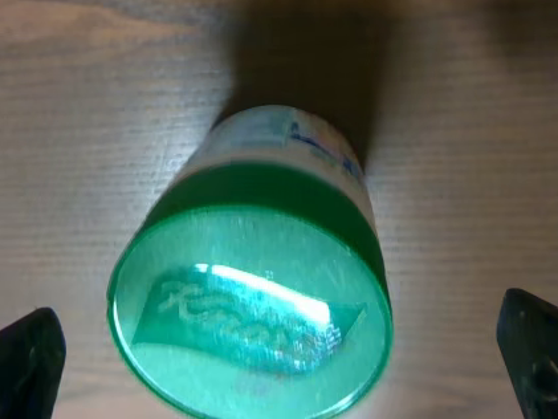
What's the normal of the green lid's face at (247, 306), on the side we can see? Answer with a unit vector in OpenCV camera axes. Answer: [-0.07, 0.39, -0.92]
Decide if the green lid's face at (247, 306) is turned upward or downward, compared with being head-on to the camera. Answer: down
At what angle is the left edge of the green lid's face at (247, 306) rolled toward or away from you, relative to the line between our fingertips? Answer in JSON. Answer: {"direction": "away", "degrees": 5}
